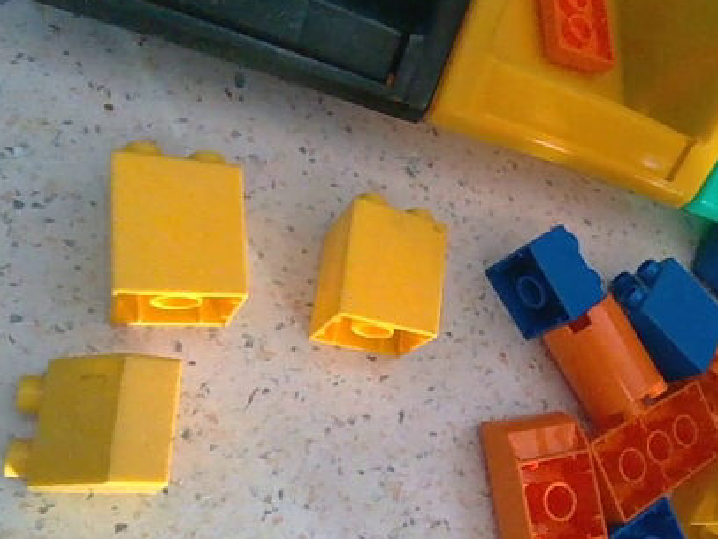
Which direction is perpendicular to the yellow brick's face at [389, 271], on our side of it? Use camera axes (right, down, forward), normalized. [0.32, -0.32, -0.89]
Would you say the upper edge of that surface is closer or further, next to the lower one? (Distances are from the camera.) Further
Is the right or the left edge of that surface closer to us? Left
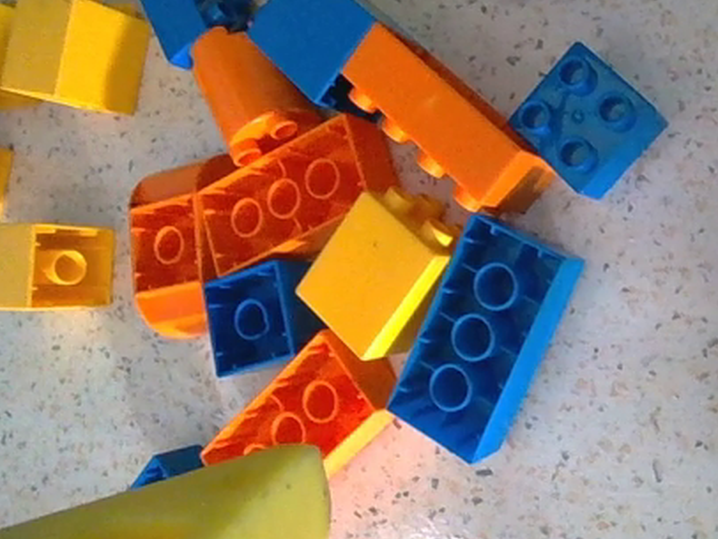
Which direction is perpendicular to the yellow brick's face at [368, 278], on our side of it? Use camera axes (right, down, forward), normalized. [-0.57, -0.02, -0.82]
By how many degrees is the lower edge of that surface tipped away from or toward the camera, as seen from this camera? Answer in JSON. {"direction": "none", "degrees": 0}
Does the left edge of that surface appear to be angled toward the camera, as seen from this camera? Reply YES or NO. NO
